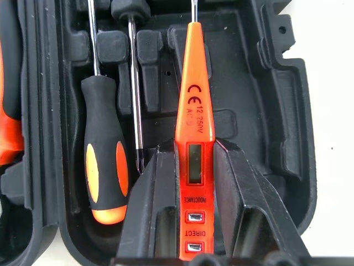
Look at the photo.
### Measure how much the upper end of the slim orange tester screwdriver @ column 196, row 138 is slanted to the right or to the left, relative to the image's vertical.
0 degrees.

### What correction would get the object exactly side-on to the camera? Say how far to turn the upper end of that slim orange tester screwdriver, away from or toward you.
Turn it 5 degrees away from me.

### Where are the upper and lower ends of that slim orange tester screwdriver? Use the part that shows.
column 195, row 18 and column 196, row 261

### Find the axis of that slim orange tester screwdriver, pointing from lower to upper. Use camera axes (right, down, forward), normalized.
x=-0.01, y=-1.00, z=-0.03

